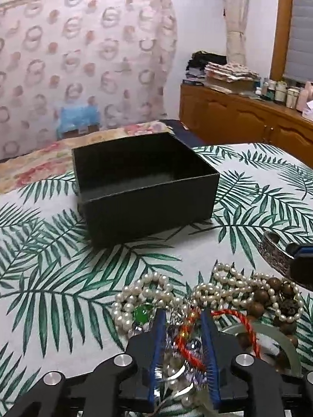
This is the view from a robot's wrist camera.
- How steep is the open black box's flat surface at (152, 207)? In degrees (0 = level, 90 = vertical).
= 89 deg
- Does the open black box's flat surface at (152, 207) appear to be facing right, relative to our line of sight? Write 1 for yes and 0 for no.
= 1
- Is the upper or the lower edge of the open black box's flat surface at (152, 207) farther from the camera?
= lower
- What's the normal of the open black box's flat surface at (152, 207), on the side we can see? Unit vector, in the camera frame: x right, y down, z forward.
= (0.37, 0.58, -0.73)
